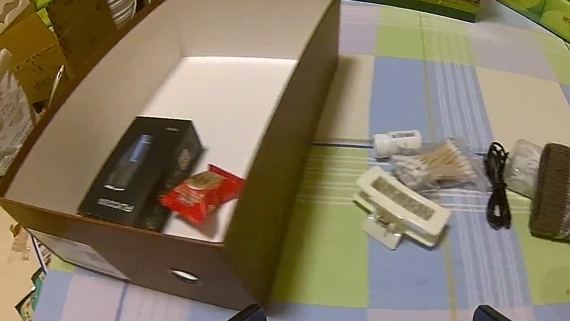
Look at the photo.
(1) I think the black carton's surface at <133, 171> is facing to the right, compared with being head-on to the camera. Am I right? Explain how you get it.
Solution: Normal (right, down, forward): (-0.08, -0.65, -0.75)
Result: No.
